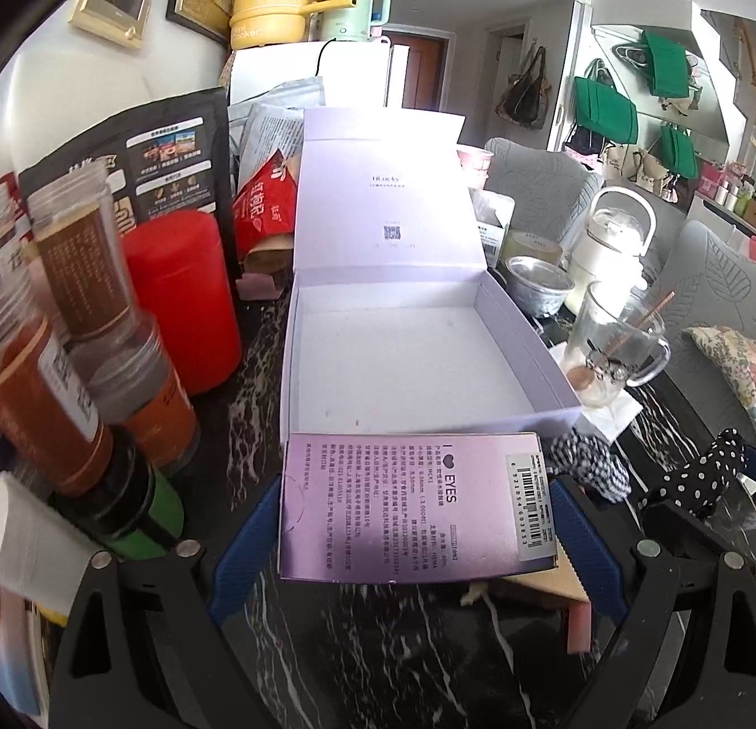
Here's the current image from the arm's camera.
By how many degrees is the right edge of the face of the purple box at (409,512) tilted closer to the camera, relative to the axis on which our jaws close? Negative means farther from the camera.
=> -5
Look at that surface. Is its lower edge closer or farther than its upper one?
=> closer
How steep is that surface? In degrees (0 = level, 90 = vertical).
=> 14 degrees
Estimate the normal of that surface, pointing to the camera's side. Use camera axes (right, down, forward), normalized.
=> (0.01, -0.55, -0.83)
